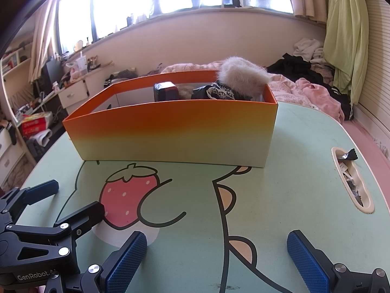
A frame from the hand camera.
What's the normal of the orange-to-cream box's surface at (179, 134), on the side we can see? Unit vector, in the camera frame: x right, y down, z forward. x=-0.20, y=0.63, z=-0.75
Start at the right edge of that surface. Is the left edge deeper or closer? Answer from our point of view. Deeper.
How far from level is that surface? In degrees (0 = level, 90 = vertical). 87 degrees.
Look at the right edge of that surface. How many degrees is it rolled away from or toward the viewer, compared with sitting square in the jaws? Toward by 6 degrees.
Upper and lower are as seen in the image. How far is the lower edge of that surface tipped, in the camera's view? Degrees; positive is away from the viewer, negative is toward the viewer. 36
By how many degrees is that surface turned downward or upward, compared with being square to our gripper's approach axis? Down by 37 degrees.
